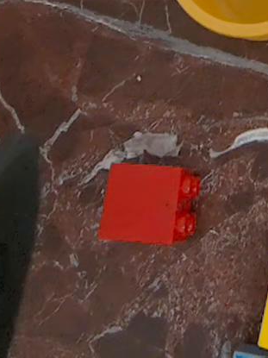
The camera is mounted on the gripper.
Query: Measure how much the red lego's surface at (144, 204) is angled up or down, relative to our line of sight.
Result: 1° up.
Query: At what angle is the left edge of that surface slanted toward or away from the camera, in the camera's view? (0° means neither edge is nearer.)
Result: 17° away.
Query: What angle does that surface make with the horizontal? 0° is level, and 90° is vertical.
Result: 1°.
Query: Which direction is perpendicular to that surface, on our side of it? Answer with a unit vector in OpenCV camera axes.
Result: (-0.30, -0.06, -0.95)
